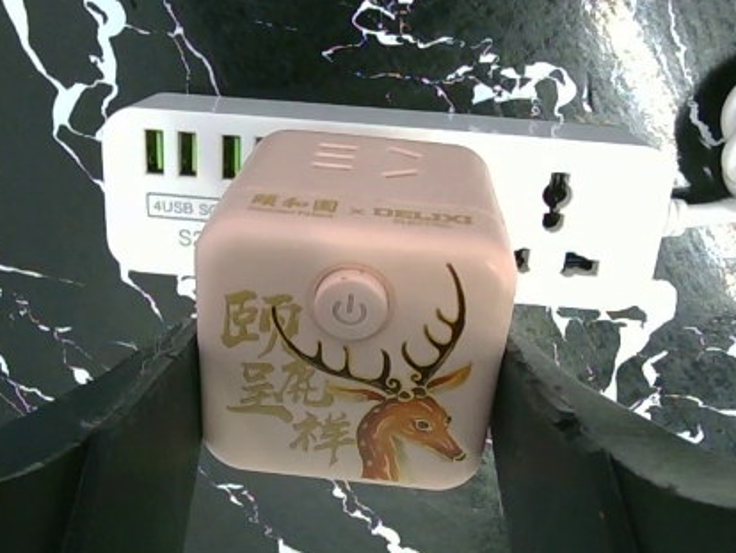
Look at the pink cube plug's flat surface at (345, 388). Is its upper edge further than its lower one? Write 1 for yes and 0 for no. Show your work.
Normal (right, down, forward): [-0.05, 0.39, -0.92]
Result: 0
